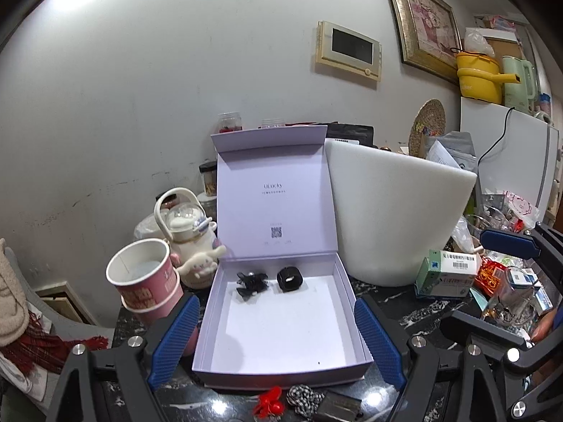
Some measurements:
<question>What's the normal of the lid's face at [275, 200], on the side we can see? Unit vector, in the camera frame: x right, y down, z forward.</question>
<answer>x=-0.01, y=-0.24, z=-0.97</answer>
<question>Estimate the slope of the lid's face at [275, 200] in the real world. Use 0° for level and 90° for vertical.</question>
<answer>49 degrees.</answer>
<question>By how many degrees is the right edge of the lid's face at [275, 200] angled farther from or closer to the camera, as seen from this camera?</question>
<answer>2 degrees closer to the camera.</answer>
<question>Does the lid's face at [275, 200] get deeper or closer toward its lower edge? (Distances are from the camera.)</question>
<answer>Closer.</answer>
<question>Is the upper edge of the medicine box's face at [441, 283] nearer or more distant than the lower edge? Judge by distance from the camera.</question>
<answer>Nearer.</answer>
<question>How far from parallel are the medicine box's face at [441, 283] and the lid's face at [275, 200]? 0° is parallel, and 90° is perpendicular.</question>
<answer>44 degrees.</answer>
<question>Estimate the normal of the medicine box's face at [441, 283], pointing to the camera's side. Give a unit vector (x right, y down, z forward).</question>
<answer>x=-0.30, y=0.44, z=-0.85</answer>
